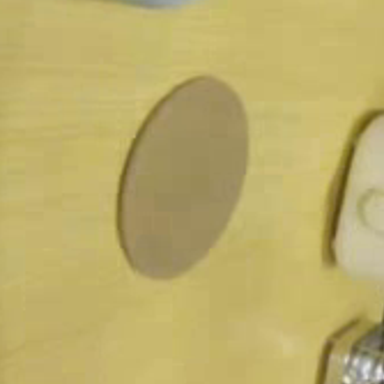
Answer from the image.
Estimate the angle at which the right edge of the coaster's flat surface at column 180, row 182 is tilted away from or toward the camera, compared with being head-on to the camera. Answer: Away by 54 degrees.
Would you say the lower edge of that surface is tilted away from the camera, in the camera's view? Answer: Yes.
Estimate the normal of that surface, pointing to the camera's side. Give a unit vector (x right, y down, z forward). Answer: (0.79, 0.28, -0.54)
